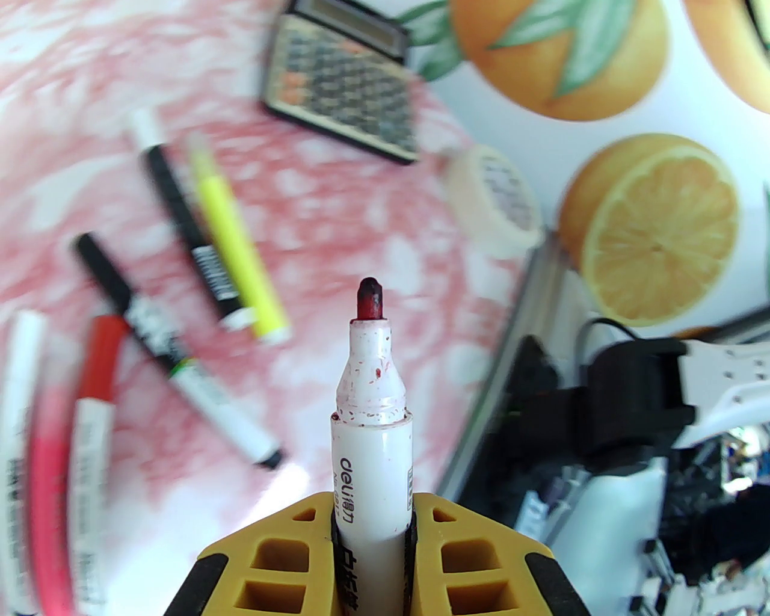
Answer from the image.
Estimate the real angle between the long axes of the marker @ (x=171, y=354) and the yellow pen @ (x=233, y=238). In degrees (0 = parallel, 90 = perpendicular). 18°
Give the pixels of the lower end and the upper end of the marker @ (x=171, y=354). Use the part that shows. (x=277, y=465) and (x=82, y=233)
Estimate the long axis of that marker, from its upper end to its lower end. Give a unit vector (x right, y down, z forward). (0.63, 0.75, 0.20)
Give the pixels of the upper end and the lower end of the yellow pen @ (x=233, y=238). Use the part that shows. (x=191, y=134) and (x=282, y=342)
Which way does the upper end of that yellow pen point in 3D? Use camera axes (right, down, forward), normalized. (-0.46, -0.89, 0.01)
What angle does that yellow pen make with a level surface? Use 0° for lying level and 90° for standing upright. 1°
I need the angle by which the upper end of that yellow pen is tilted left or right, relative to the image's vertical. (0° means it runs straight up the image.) 24° left
